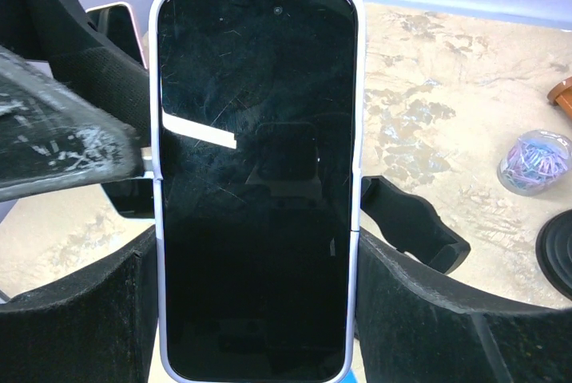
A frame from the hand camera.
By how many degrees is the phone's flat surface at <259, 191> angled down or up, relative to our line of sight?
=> 5° down
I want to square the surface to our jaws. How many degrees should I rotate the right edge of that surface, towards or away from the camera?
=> Turn it 2° away from the camera
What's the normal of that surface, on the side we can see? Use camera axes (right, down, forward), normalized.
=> x=0.03, y=0.08, z=-1.00
